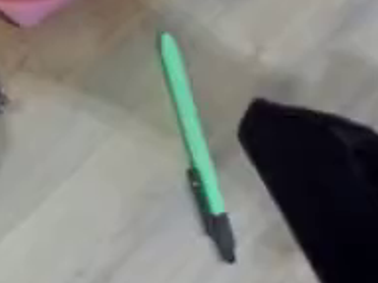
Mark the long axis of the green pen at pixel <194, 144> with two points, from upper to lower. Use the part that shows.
<165, 32> and <226, 263>

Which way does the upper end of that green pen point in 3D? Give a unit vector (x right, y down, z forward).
(-0.22, -0.93, -0.30)

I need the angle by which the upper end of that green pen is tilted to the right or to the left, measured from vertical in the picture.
left by 15 degrees

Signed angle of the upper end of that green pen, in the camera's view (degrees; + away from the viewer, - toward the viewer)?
-18

